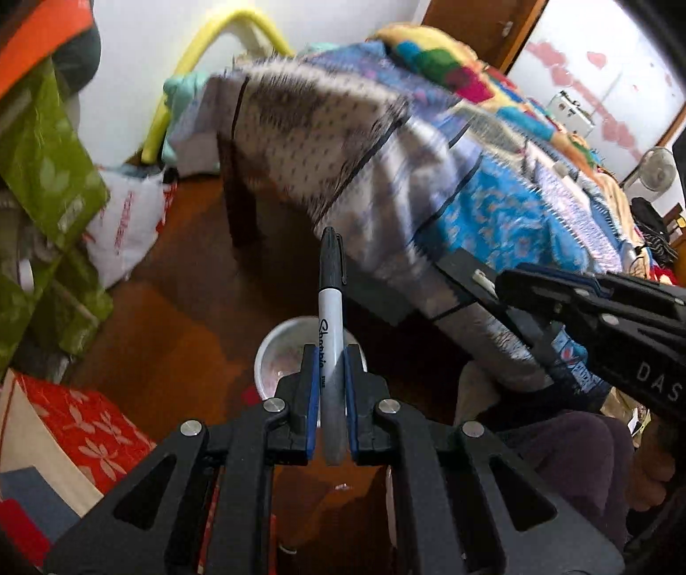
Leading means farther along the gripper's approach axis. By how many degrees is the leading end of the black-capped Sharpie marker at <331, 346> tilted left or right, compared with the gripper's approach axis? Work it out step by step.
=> Ends: upper <329, 227>; lower <334, 465>
Axis, lower to upper (right, down, forward): (-0.04, -0.78, 0.62)
Fingers: (-0.05, -0.27, 0.96)
Result: 1 degree left
